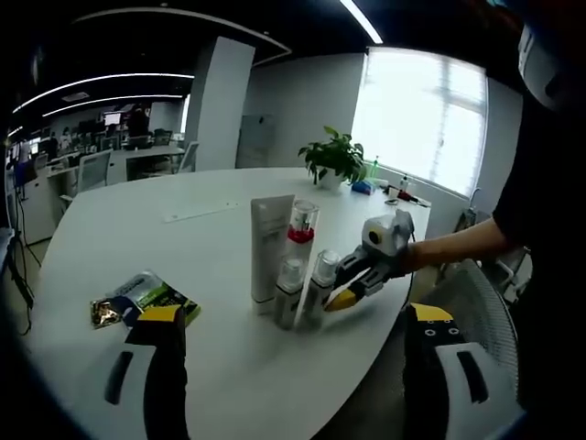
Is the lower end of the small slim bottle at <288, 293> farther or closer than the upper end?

farther

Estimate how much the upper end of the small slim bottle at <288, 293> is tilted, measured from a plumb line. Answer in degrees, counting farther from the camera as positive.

4

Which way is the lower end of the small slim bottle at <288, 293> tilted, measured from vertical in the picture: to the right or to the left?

left

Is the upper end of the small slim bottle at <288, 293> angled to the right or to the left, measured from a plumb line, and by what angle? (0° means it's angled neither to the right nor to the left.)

2 deg left

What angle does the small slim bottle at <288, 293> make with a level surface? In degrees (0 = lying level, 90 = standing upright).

86 deg

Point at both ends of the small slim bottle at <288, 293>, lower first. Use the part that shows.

<282, 329> and <293, 258>

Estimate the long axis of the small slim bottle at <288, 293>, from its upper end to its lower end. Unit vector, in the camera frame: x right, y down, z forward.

(-0.13, 0.93, 0.34)

